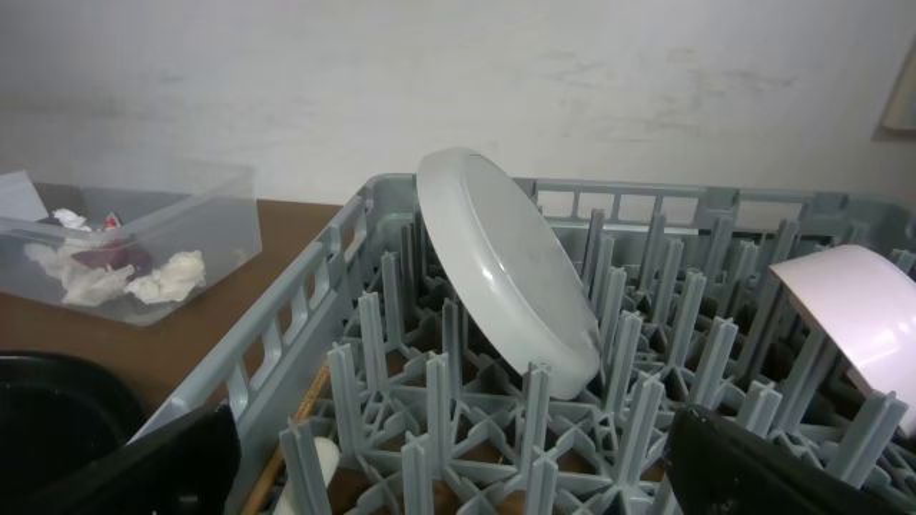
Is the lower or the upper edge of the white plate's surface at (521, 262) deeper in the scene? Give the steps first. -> Normal (right, down, forward): [0.78, -0.49, -0.40]
Result: The upper edge
